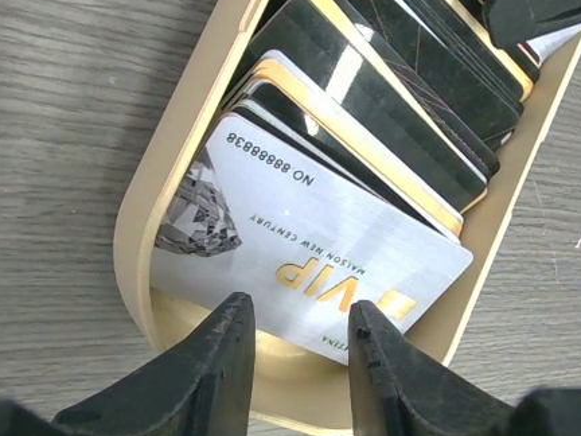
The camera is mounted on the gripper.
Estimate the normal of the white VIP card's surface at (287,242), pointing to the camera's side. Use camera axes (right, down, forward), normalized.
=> (0.23, 0.44, -0.87)
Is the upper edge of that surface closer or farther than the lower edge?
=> Closer.
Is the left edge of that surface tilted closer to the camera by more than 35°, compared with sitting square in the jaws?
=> Nope.
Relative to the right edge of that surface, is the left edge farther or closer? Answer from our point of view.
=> Closer.
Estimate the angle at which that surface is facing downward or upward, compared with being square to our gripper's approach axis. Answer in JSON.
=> {"direction": "up", "degrees": 21}
